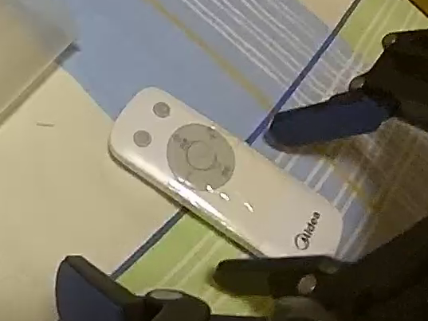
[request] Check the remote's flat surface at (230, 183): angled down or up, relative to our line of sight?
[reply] up
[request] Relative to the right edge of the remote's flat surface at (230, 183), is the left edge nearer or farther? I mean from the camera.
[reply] nearer
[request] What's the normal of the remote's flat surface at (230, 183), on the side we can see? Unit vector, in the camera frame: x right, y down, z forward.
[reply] x=0.31, y=-0.43, z=-0.85
